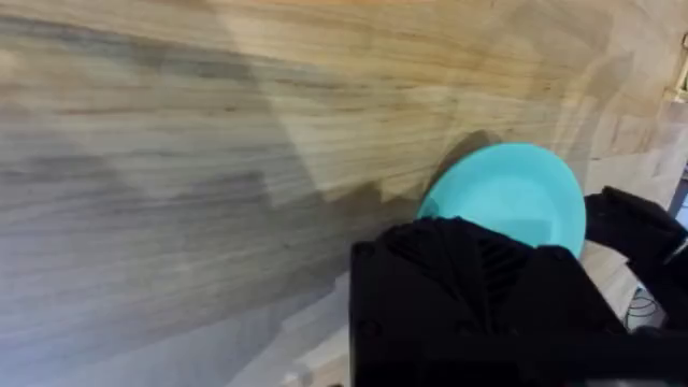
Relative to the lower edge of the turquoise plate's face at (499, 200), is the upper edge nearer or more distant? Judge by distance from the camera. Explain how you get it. Normal (right, down, forward): (0.28, 0.27, -0.92)
Result: Nearer
